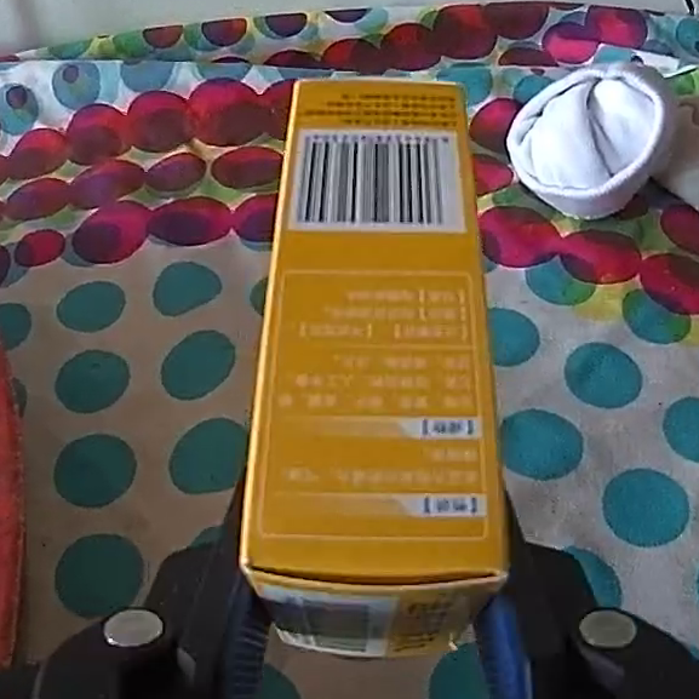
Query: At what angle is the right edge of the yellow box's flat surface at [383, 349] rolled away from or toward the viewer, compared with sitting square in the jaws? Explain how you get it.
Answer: Normal (right, down, forward): [-0.02, -0.52, -0.85]
Line between the fingertips: [1.00, 0.01, -0.01]
Result: toward by 1 degree
